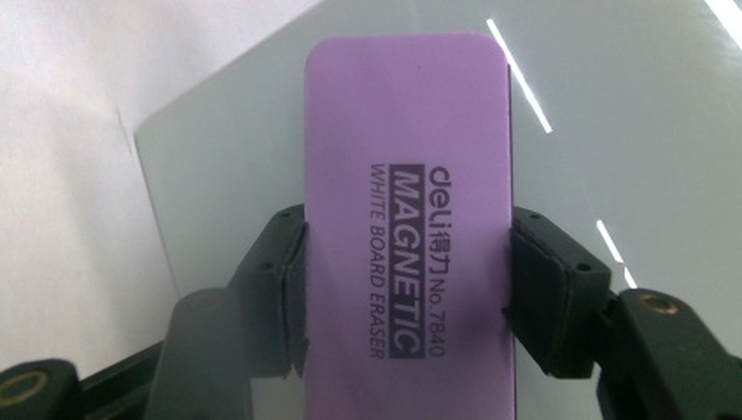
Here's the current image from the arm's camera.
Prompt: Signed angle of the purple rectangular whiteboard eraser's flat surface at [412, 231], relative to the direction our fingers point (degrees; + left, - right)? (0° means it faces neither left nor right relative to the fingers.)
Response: 4

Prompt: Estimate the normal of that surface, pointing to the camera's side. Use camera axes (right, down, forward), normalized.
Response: x=-0.05, y=-0.05, z=-1.00

